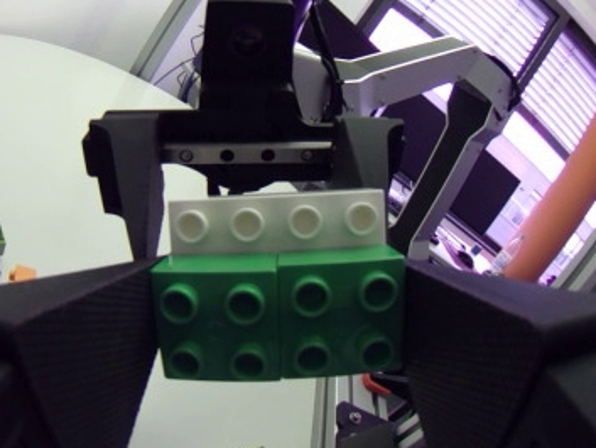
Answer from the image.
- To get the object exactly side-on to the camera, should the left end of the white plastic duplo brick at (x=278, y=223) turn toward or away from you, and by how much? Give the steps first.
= Ends: left (x=170, y=228); right (x=385, y=216)
Axis, right to left (right, down, forward): [-1.00, 0.06, -0.07]
Result: turn it 1° away from me
